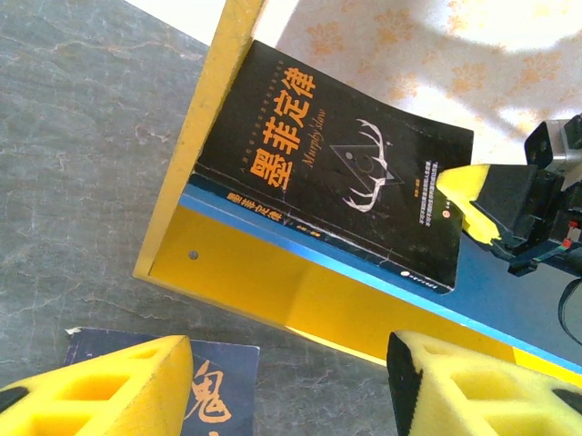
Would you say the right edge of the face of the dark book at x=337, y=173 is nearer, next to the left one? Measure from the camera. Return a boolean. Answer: False
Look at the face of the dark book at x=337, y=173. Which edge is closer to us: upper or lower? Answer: Lower
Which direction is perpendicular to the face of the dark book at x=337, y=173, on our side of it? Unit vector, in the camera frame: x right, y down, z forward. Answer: [0.39, -0.35, -0.85]
